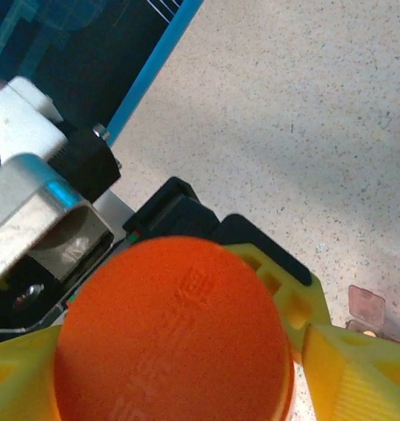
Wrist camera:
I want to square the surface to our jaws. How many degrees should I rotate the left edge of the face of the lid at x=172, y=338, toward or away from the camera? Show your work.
Normal (right, down, forward): x=0.00, y=-0.46, z=-0.89
Line between the fingertips: x=1.00, y=-0.01, z=0.03
Result: turn it toward the camera by 2 degrees
